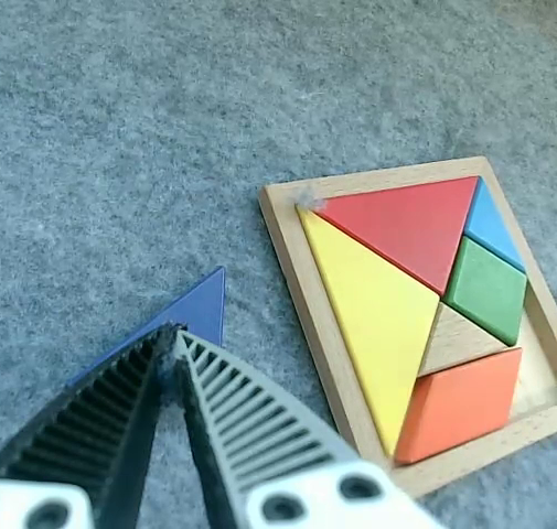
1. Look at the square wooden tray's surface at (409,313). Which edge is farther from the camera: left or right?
Right.
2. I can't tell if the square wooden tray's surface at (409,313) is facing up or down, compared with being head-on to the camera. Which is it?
Up.
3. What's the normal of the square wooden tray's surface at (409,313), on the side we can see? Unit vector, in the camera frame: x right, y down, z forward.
x=0.40, y=-0.30, z=-0.87
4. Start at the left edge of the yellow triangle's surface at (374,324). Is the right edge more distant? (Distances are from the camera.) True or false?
True.
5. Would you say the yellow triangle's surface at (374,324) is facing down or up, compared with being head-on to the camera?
Up.
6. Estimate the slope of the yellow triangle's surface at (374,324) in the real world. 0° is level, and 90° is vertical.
2°.
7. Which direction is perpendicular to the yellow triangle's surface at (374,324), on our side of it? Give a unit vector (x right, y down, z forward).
x=0.40, y=-0.31, z=-0.86
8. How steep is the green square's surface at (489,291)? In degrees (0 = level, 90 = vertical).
1°.
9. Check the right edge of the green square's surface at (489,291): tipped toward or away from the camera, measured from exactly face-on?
Away.
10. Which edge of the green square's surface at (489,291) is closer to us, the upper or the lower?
Lower.
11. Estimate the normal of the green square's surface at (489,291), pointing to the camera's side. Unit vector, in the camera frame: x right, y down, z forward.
x=0.43, y=-0.32, z=-0.84
